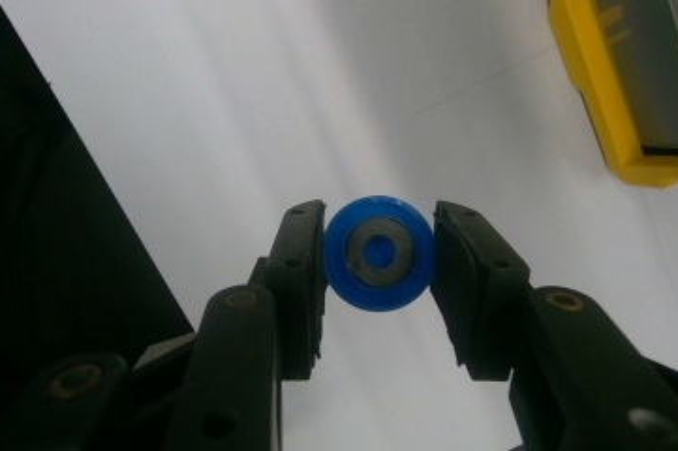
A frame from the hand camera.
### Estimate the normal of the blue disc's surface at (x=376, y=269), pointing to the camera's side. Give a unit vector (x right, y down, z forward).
x=-0.04, y=0.05, z=-1.00

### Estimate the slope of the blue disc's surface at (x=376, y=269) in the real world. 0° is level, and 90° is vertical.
9°

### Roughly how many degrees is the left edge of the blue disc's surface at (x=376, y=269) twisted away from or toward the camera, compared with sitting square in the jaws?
2° away

